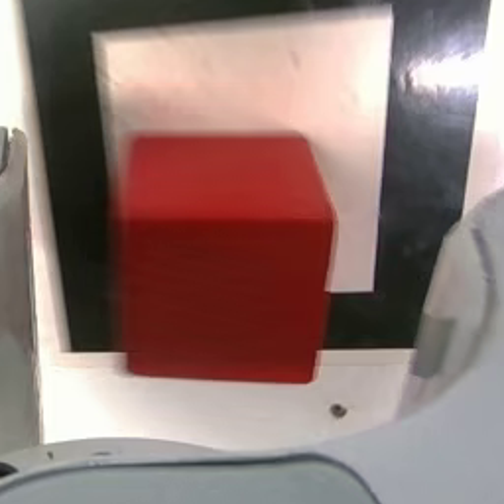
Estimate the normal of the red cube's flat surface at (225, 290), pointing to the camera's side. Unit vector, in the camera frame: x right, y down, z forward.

(0.06, 0.54, -0.84)

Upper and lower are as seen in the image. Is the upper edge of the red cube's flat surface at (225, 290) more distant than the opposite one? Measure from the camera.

no

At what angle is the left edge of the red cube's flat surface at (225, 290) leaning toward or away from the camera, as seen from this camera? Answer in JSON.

{"direction": "toward", "degrees": 2}

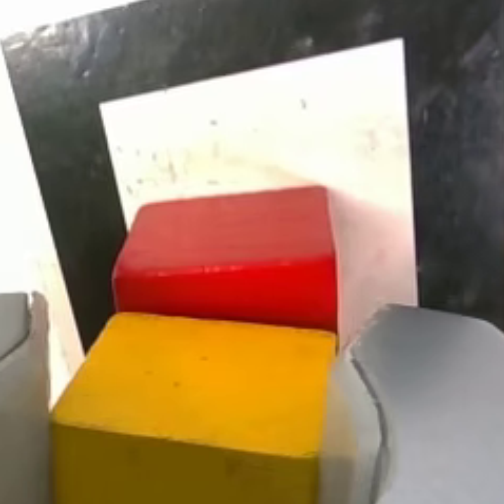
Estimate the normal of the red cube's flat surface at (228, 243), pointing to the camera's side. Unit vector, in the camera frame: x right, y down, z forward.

(-0.08, -0.93, -0.36)

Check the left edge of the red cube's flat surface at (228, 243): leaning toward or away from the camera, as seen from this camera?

away

